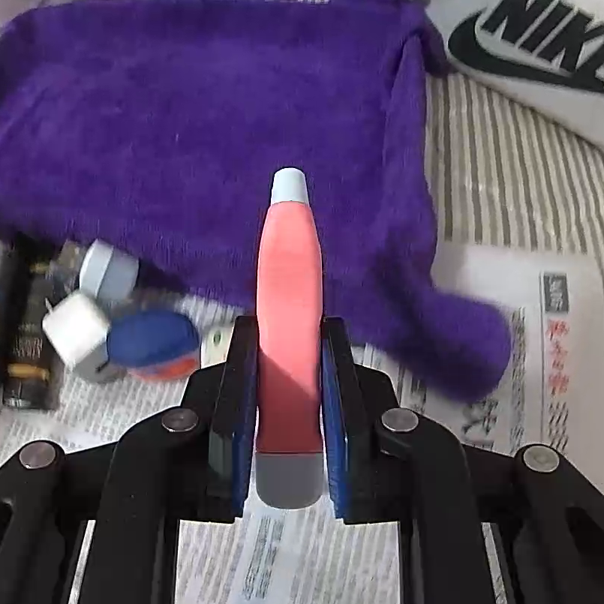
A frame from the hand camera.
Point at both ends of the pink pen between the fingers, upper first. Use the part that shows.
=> (287, 168) and (290, 508)
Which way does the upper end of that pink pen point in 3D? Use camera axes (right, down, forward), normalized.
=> [-0.02, -0.99, 0.16]
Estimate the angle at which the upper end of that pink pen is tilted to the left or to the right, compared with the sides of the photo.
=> 1° to the left
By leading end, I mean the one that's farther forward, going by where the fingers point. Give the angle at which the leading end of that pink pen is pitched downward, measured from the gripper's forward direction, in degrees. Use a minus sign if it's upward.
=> -55
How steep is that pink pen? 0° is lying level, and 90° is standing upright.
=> 17°
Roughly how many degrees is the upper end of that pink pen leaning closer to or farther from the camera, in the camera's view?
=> 5° farther from the camera
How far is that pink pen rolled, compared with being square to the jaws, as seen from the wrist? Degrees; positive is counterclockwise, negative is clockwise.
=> 1
